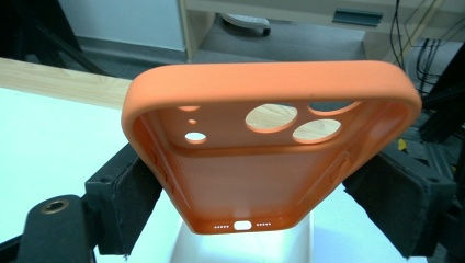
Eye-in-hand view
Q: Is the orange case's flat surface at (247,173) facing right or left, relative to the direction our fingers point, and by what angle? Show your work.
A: Normal (right, down, forward): [0.05, 0.81, -0.58]
Fingers: [-0.01, -0.31, 0.95]
Result: Right by 3°
